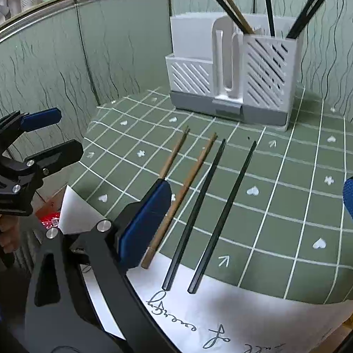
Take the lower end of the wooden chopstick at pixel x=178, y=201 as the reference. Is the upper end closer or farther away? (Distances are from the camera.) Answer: Farther away.
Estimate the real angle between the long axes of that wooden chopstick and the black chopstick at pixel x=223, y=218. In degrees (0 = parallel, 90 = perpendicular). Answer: 2 deg.
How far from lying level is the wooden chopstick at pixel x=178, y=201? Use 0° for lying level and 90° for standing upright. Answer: 1 deg.
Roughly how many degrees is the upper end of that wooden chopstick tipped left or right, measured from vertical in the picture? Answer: 29 deg right.
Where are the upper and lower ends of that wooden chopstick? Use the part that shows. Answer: x=216, y=133 and x=143, y=268
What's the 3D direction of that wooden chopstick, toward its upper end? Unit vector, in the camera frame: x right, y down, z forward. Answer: (0.47, -0.75, 0.46)
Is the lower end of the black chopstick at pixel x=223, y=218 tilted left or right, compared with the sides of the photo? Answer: Left.
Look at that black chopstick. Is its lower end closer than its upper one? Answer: Yep.
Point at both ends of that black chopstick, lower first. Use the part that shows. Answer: x=190, y=293 and x=255, y=141
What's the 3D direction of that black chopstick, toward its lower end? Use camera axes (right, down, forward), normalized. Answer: (-0.50, 0.74, -0.45)
